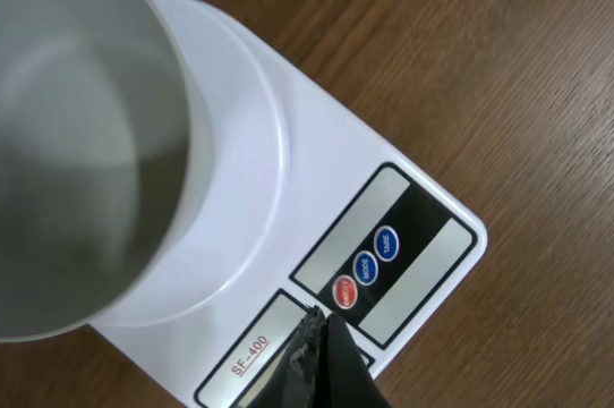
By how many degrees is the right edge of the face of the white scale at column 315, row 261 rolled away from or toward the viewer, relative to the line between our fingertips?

0°.

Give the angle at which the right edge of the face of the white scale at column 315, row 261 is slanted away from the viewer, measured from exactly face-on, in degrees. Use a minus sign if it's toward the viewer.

-2

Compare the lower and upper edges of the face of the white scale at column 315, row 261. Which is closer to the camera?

Upper.

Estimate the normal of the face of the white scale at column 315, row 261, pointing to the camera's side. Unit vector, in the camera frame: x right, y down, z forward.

[-0.06, 0.09, -0.99]

